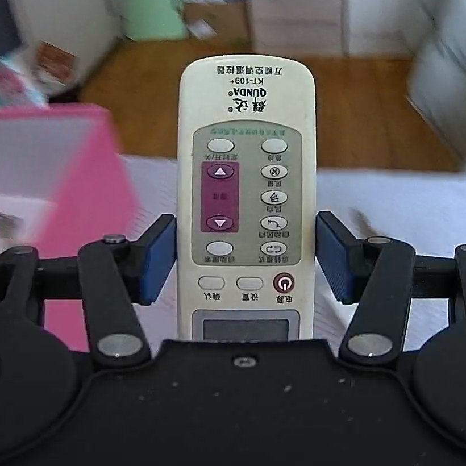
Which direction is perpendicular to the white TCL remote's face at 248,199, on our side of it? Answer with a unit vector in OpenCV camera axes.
[-0.02, 0.10, -0.99]
